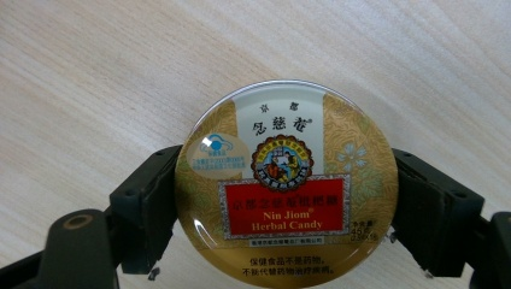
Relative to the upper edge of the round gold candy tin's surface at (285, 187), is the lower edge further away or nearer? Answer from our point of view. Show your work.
Normal (right, down, forward): [-0.03, 0.22, -0.97]
Result: further away

